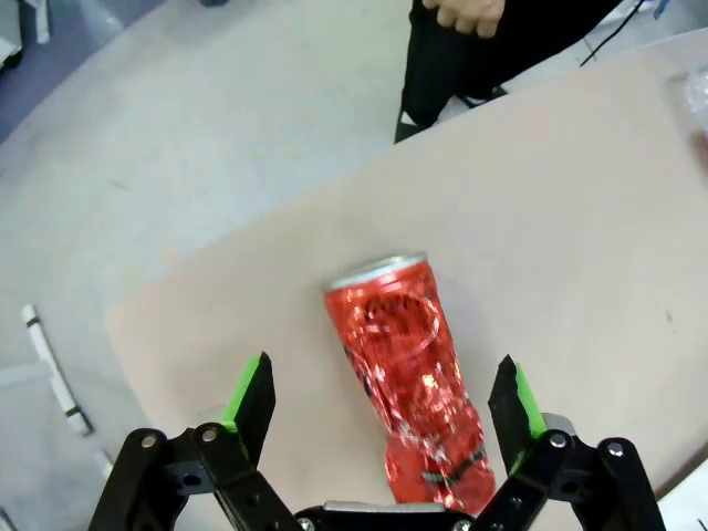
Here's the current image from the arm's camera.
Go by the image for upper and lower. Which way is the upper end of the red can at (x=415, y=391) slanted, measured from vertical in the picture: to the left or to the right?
Left
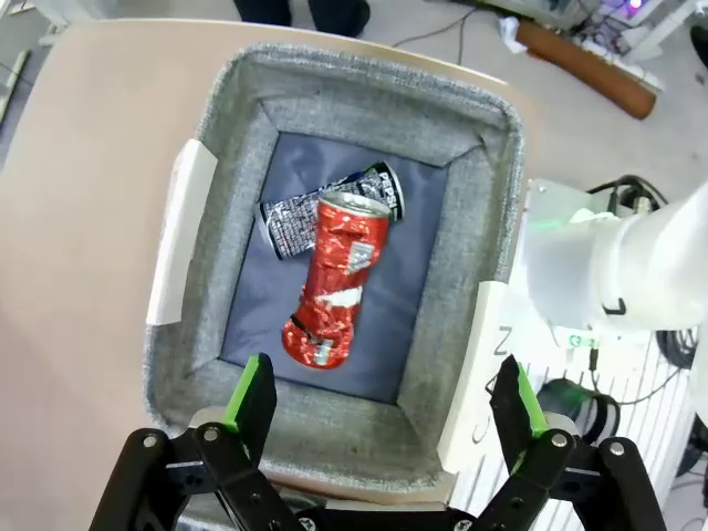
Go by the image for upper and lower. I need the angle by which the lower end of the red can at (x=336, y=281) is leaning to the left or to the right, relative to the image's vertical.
17° left
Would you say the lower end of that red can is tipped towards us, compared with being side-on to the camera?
No
